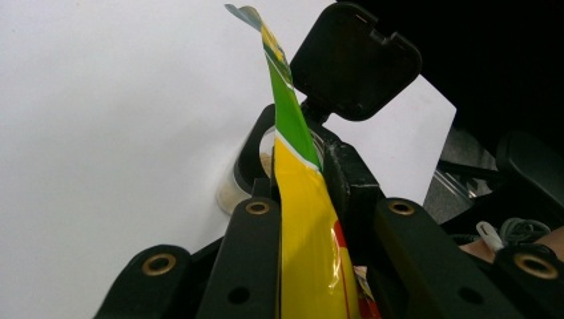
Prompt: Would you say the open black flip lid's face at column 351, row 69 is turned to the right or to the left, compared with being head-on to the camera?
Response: Left

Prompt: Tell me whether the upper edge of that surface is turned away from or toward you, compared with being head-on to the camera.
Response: Toward

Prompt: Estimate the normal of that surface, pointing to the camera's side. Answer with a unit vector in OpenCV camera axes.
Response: x=-0.32, y=0.73, z=-0.61

